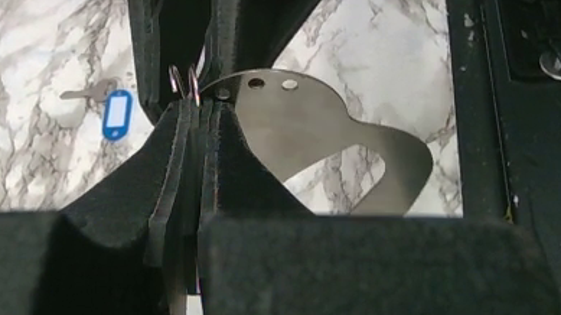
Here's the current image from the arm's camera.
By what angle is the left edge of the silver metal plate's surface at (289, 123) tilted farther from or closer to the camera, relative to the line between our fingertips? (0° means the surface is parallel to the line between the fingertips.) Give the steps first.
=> Normal (right, down, forward): x=-0.07, y=0.72, z=-0.69
Line between the fingertips: x=1.00, y=-0.01, z=0.09
Result: Farther by 8 degrees
